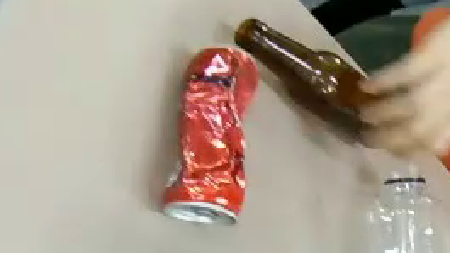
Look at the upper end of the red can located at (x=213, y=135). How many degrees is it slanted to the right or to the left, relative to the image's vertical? right by 7 degrees
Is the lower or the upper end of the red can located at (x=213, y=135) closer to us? lower
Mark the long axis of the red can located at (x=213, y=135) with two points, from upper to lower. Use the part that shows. (x=224, y=47) and (x=204, y=223)
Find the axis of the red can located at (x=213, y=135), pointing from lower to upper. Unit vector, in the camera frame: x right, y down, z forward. [0.09, -0.89, 0.44]
